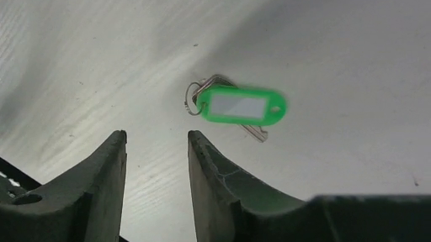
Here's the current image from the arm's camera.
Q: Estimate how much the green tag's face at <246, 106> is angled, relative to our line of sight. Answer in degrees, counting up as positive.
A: -36
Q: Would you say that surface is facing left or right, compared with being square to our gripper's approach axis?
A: left
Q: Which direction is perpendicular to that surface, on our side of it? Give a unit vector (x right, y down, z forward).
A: [-0.01, 0.63, -0.78]
